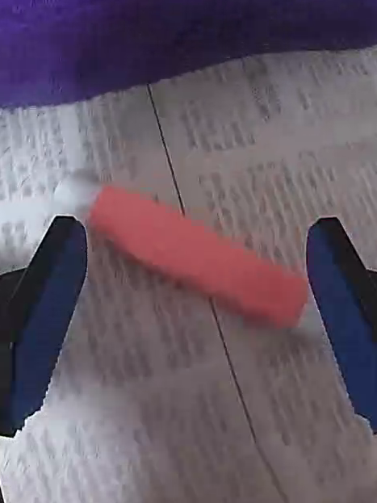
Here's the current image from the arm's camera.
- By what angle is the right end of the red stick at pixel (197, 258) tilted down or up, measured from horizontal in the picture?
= Down by 28 degrees.
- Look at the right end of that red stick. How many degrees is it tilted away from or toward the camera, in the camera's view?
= Away from the camera by 13 degrees.
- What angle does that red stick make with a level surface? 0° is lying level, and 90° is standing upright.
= 1 degree.
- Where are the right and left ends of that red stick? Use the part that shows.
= (303, 312) and (94, 199)
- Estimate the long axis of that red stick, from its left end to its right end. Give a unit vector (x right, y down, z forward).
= (0.86, 0.48, 0.20)
